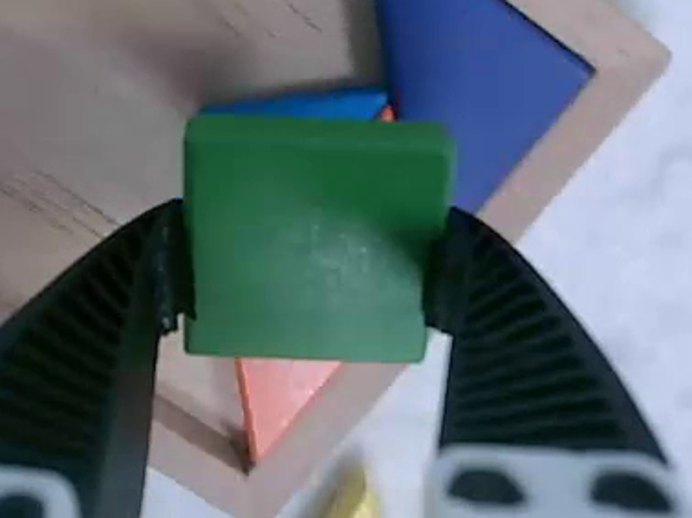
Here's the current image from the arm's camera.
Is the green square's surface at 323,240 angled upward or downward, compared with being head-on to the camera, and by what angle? 30 degrees down.
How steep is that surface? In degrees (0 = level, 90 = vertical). 7 degrees.
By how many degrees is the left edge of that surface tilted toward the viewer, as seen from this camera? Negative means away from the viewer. 0
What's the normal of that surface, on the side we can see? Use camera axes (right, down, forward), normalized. (0.03, 0.52, -0.85)
